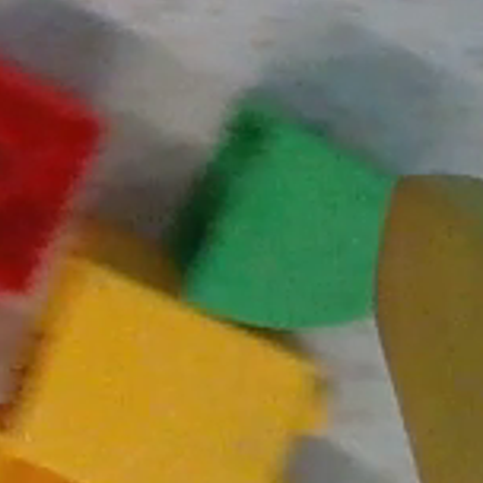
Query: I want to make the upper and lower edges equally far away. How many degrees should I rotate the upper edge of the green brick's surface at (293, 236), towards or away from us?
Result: turn it away from us by 15 degrees
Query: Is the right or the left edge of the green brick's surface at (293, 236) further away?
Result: the right edge
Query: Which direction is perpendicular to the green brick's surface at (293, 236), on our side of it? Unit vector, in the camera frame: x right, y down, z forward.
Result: x=0.14, y=0.25, z=-0.96
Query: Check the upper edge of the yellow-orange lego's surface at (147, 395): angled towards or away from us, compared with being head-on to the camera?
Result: towards us
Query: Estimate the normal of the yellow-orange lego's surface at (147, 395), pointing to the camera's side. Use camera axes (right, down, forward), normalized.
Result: x=0.16, y=0.24, z=-0.96
